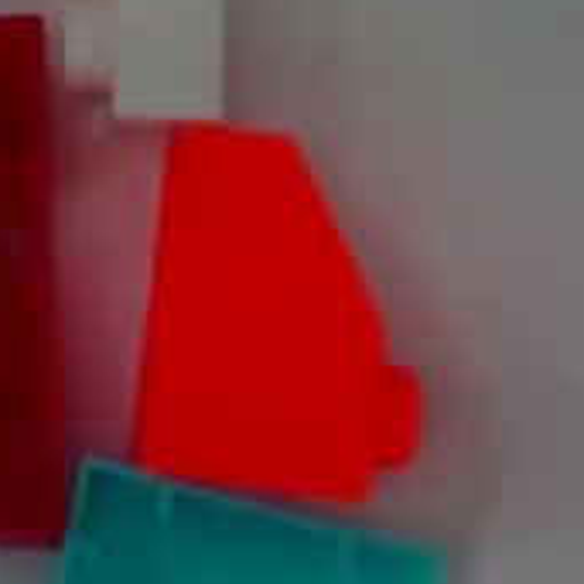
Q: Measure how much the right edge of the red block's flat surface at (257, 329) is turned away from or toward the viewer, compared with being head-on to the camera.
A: 4° away from the viewer
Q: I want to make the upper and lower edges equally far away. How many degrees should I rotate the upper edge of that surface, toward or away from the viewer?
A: Turn it 1° away from the viewer
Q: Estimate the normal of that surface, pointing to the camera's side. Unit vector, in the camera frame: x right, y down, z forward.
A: (0.08, 0.00, -1.00)
